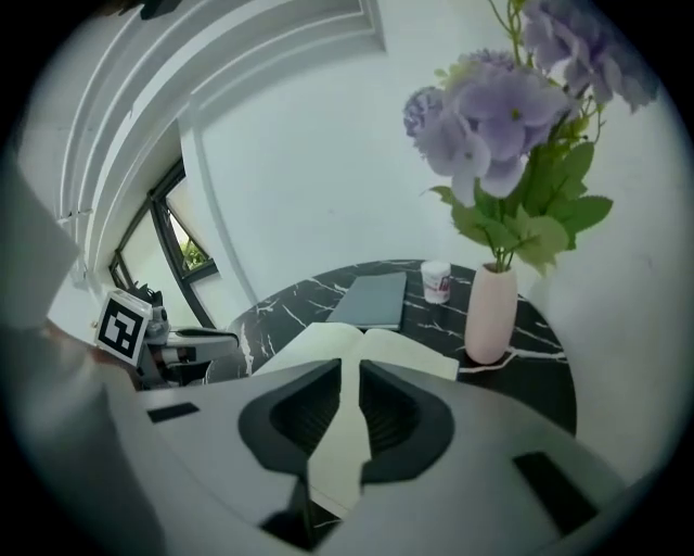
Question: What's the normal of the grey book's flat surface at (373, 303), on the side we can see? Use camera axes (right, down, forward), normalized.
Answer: [-0.24, -0.90, -0.37]

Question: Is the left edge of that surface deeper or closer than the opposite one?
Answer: Deeper.

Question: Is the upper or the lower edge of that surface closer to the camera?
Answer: The lower edge.

